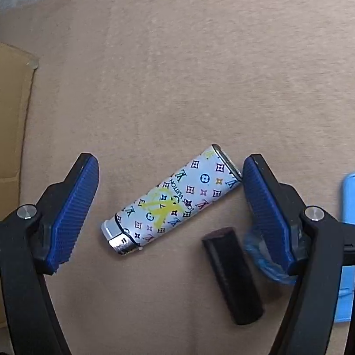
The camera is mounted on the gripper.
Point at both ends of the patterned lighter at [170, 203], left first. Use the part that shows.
[107, 241] and [231, 160]
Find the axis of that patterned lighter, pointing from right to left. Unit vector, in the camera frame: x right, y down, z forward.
x=-0.79, y=0.56, z=0.25
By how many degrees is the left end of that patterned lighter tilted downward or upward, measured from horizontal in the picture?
Downward by 33 deg
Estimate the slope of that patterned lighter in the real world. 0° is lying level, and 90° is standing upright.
8 deg
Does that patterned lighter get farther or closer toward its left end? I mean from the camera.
Farther
